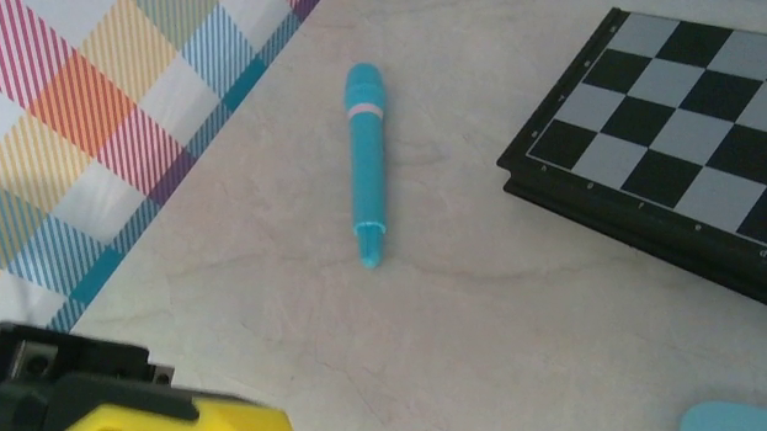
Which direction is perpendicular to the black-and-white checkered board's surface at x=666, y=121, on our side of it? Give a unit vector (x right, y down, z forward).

(-0.36, -0.51, -0.79)

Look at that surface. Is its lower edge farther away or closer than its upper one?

Closer

